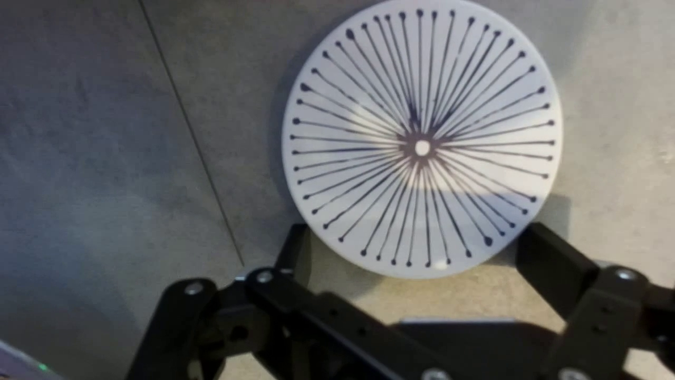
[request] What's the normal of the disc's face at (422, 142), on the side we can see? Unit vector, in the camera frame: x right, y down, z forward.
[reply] x=-0.04, y=0.17, z=-0.98
